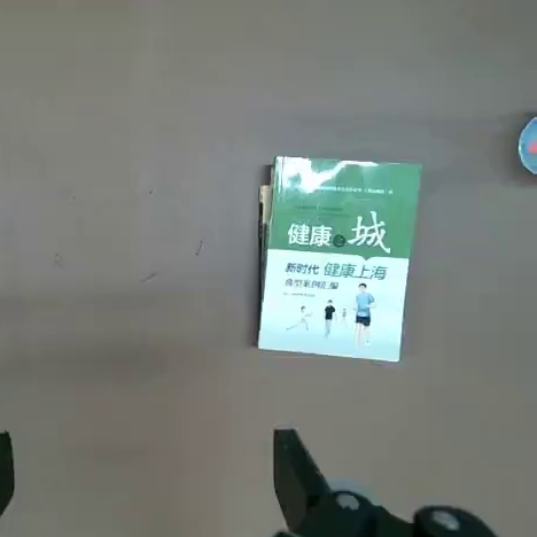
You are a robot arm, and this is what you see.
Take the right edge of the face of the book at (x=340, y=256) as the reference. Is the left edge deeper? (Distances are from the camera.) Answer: no
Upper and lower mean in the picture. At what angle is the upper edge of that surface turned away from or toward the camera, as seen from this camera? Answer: 4 degrees toward
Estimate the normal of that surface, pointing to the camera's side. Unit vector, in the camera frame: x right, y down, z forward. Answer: x=0.12, y=0.09, z=-0.99
